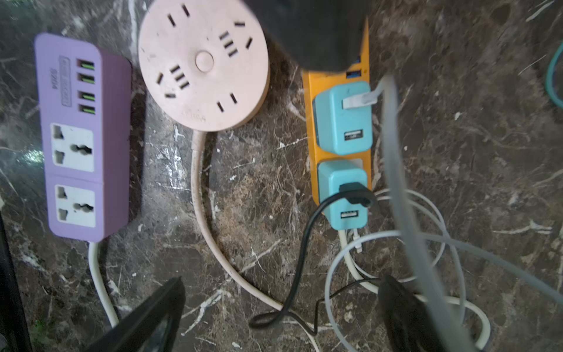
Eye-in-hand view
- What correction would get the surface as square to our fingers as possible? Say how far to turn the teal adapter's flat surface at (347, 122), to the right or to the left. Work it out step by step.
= Normal (right, down, forward): x=0.04, y=0.23, z=-0.97
Fingers: x=-0.01, y=-0.46, z=0.89
Result: Turn it 2 degrees to the left
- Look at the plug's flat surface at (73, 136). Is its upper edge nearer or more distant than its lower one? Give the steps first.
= Normal (right, down, forward): x=0.03, y=0.24, z=-0.97
Result: Nearer
